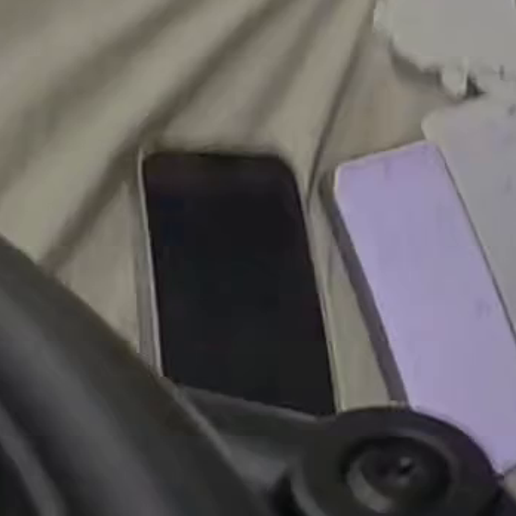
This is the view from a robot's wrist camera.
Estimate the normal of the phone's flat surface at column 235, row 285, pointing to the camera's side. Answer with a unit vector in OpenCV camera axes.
x=0.54, y=-0.35, z=-0.76
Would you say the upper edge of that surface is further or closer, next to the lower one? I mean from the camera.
Further.
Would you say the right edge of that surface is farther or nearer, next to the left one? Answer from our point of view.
Farther.
